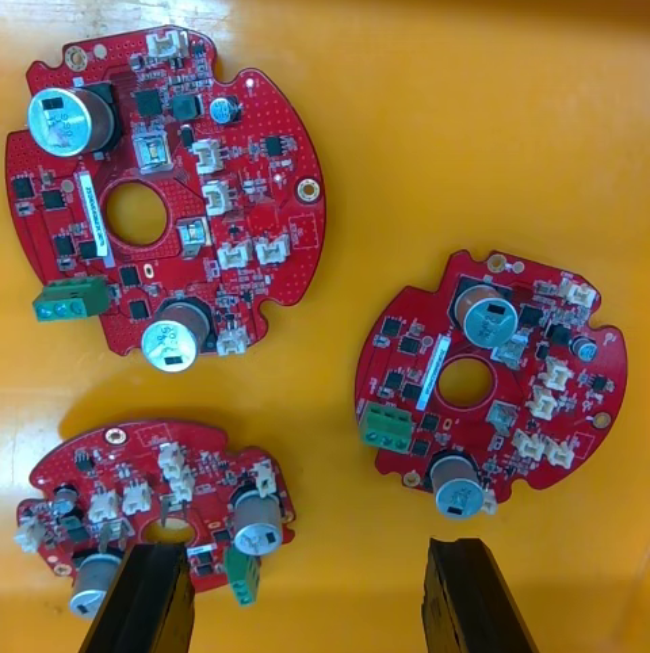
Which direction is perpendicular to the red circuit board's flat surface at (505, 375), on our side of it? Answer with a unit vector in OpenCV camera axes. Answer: (-0.05, 0.34, -0.94)
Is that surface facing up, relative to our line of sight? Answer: nope
